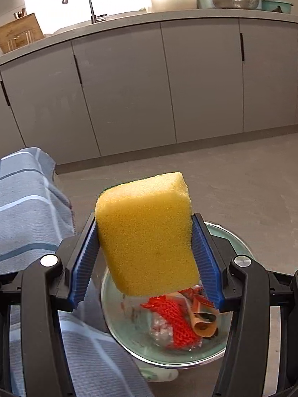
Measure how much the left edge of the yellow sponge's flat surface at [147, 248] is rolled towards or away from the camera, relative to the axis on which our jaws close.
Towards by 1°
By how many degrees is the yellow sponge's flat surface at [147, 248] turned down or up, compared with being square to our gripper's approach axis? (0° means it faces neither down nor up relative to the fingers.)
Up by 5°
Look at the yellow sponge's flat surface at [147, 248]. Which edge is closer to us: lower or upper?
Upper
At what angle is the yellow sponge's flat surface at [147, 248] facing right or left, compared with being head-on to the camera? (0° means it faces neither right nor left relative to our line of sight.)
Right by 2°
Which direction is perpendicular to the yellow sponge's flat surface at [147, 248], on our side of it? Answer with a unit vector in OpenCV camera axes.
[0.04, 0.33, -0.94]
